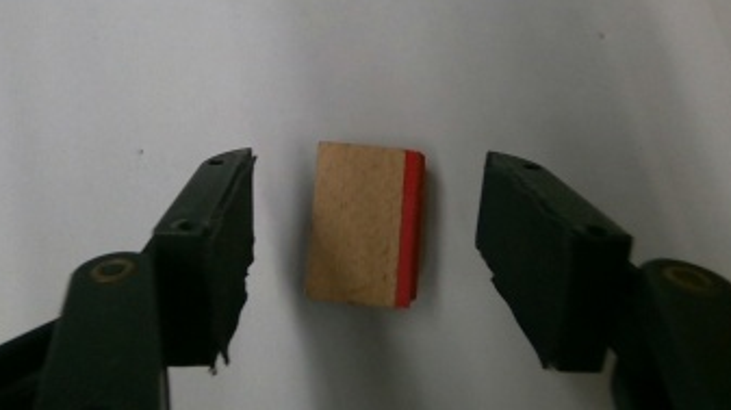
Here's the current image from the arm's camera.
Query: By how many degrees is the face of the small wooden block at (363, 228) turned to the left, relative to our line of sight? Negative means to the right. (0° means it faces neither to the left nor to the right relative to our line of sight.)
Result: 1
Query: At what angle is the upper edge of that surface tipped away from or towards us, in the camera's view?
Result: 0°
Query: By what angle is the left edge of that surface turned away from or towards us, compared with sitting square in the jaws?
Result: 7° away from us
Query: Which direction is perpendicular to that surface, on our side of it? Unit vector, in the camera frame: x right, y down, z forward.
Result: x=-0.02, y=-0.04, z=-1.00
